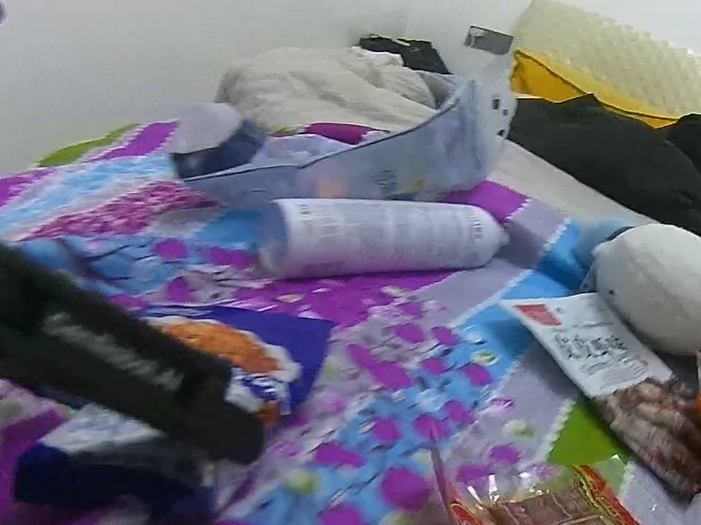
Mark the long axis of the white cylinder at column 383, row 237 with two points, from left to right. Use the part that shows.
column 259, row 243 and column 506, row 238
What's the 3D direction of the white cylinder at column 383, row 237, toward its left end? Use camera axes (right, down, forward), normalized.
(-0.85, 0.05, -0.52)
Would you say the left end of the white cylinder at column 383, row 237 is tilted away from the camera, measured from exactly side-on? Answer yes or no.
no
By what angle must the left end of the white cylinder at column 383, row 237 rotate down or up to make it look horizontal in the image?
turn it up by 1°
